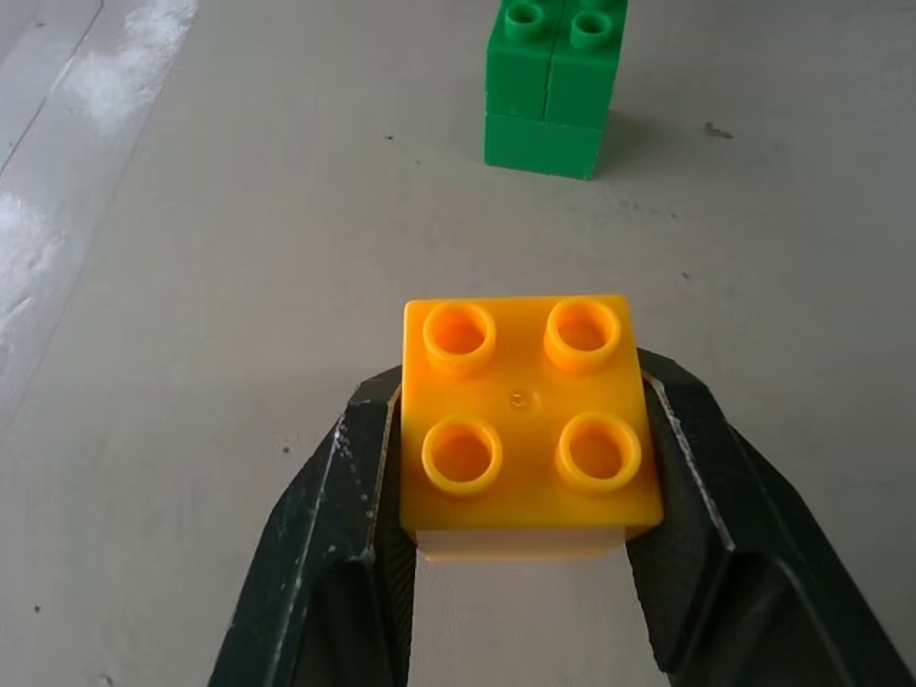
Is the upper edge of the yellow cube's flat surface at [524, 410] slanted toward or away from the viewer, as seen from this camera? Away.
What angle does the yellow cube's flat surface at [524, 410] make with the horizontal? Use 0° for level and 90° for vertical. 0°.
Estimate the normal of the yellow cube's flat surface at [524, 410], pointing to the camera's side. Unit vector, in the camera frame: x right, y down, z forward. x=-0.06, y=-0.44, z=-0.89
